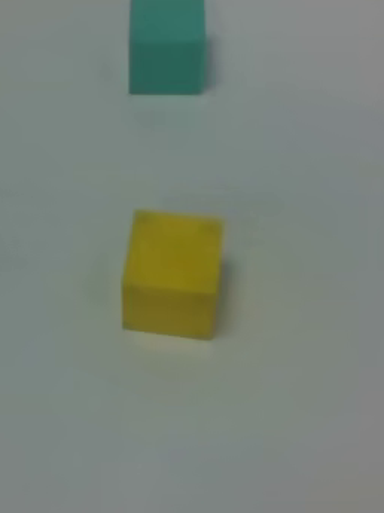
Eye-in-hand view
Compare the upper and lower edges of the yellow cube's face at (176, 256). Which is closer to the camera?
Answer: Lower
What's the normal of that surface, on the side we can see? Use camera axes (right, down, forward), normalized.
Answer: (0.07, -0.59, -0.80)
